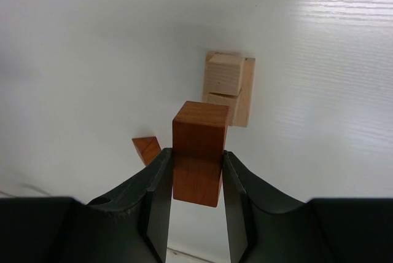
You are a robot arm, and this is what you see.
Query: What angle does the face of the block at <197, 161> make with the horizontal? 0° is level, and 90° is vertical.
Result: 7°
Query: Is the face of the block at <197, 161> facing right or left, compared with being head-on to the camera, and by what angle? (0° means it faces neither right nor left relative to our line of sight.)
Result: 13° left
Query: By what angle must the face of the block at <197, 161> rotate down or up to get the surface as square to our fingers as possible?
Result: turn it 22° down
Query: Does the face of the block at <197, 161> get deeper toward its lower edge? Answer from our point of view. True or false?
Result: true
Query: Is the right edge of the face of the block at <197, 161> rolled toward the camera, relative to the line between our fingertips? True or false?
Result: true
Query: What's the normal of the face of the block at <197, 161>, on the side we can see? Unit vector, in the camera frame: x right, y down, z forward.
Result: [-0.19, 0.50, -0.85]
